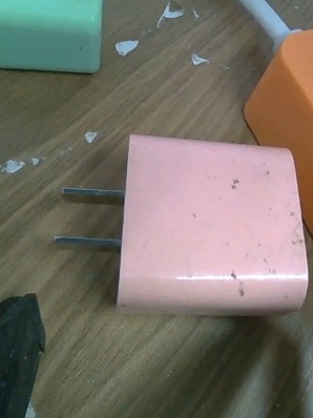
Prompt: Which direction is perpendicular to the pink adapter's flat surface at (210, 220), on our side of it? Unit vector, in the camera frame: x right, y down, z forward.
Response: x=0.09, y=-0.36, z=-0.93

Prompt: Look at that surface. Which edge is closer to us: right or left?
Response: Left

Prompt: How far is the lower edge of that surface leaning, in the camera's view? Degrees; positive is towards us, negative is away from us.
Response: 20

